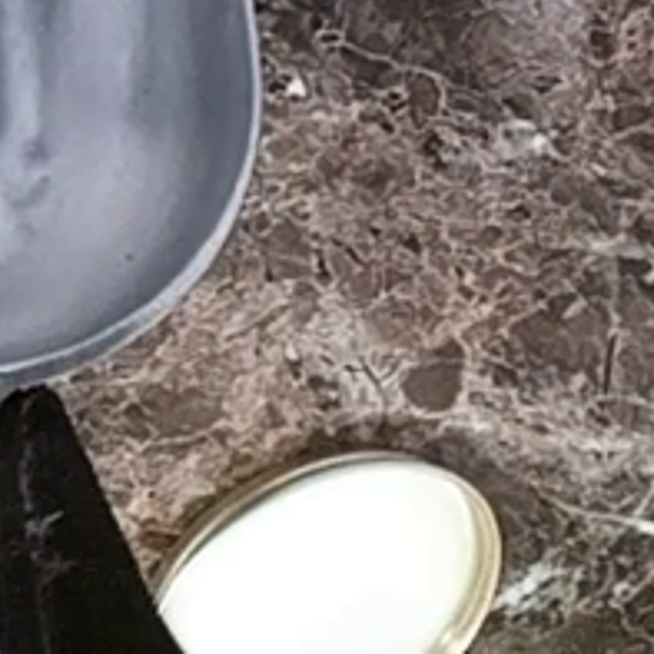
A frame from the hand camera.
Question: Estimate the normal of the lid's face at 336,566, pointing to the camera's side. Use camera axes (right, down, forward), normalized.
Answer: [0.38, 0.42, -0.82]

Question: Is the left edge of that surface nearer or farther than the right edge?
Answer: nearer

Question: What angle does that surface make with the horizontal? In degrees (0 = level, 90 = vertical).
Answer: 1°

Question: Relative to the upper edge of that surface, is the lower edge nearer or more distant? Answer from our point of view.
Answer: more distant

